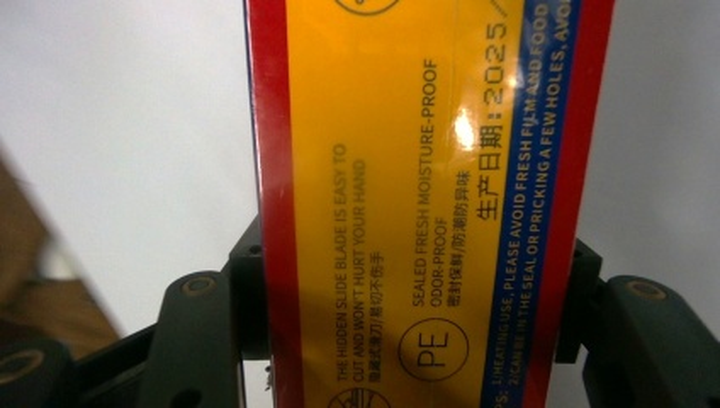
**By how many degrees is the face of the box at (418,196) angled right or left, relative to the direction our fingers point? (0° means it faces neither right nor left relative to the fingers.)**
2 deg left

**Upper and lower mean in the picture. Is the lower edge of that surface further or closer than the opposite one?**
further

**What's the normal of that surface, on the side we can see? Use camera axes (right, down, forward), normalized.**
[-0.03, 0.27, -0.96]

